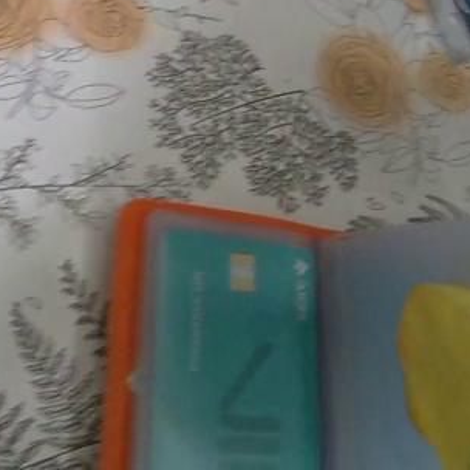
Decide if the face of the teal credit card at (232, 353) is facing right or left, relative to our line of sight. Right
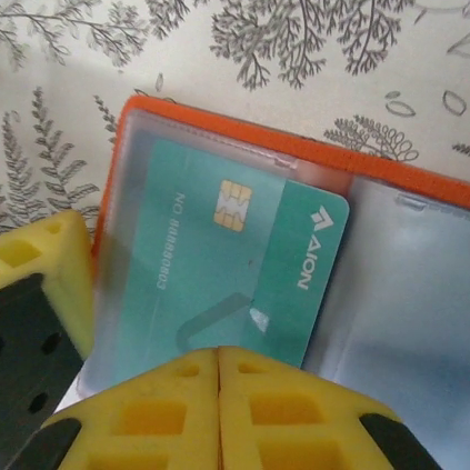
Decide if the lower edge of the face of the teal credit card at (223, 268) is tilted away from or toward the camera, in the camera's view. Away
